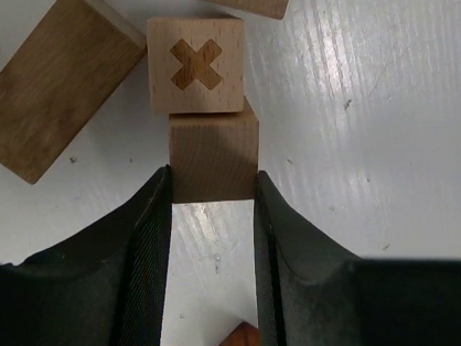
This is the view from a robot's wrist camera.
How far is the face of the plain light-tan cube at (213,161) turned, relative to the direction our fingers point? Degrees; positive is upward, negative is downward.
33

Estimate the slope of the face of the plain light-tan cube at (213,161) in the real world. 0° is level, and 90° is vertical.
1 deg

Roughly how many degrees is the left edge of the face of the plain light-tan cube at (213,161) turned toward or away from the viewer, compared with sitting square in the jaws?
7 deg toward the viewer

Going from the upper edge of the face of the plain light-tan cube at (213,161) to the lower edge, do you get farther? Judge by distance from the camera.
yes

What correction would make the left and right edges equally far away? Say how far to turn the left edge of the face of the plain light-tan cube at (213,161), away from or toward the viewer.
turn it 5 deg away from the viewer

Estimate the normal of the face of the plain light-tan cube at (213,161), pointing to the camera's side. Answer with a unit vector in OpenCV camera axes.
(0.11, 0.40, -0.91)

